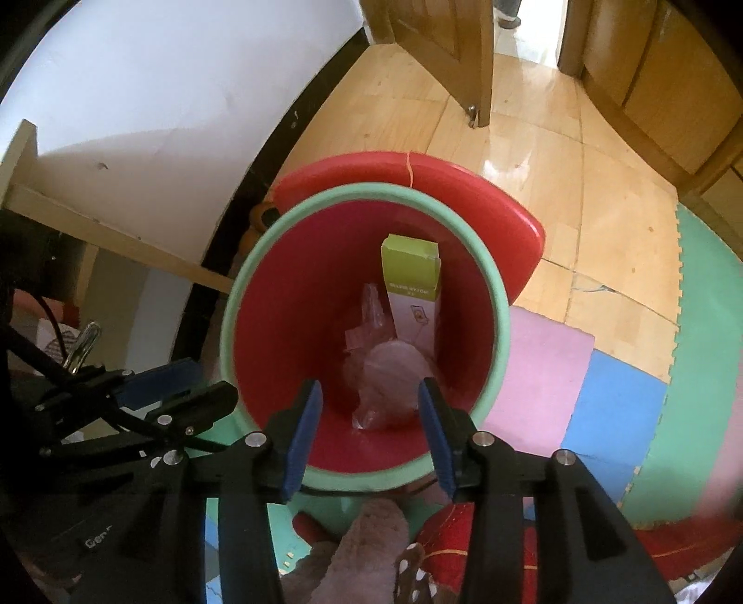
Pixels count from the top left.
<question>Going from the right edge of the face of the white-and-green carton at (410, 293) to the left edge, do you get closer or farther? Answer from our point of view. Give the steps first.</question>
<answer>Normal (right, down, forward): x=-0.38, y=0.77, z=-0.51
Result: Farther.</answer>
